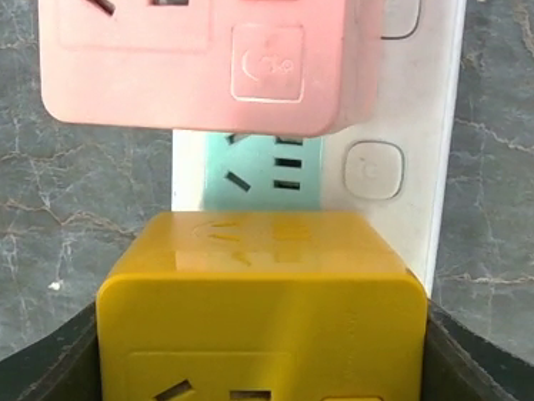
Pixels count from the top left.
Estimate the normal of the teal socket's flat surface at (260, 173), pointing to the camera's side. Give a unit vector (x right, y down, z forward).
x=-0.26, y=0.18, z=-0.95
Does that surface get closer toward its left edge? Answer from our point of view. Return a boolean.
False
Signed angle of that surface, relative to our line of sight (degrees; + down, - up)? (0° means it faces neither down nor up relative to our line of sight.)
8
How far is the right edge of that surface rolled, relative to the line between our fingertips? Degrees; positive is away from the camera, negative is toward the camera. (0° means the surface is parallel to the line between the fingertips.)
-15
